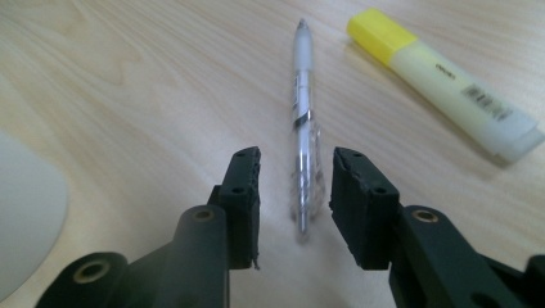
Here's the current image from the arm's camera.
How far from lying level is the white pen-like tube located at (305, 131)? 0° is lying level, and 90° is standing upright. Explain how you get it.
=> Ends: lower (308, 238); upper (302, 19)
Axis, upper to lower (right, down, forward): [-0.04, 0.87, -0.50]
Up: [-0.05, -0.51, -0.86]
Result: 1 degree
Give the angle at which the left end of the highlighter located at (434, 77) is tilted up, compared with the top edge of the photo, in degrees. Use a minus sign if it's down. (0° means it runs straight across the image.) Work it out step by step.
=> Ends: left (354, 14); right (528, 151)
Result: 38
